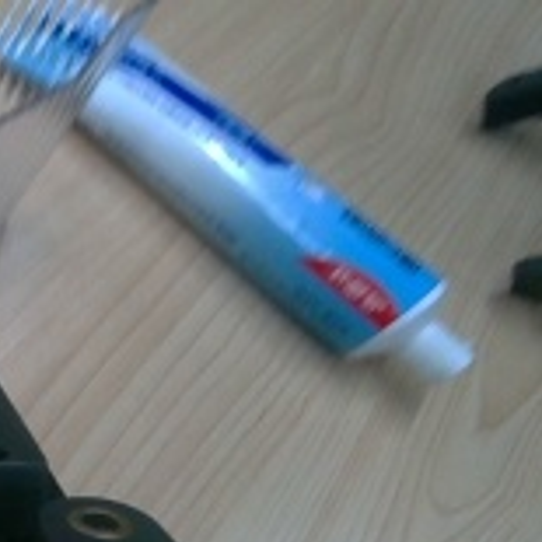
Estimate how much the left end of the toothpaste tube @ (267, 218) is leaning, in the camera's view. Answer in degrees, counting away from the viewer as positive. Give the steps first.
Ends: left (102, 77); right (452, 376)
Axis, right to left (right, down, forward): [-0.71, -0.71, 0.02]
Result: 4
